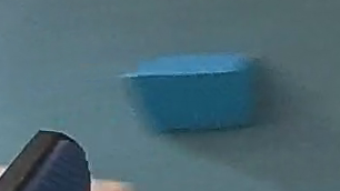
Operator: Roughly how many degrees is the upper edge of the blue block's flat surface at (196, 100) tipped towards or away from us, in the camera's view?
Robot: 51 degrees towards
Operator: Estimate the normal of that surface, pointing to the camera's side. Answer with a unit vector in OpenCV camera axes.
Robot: x=-0.11, y=0.77, z=-0.63
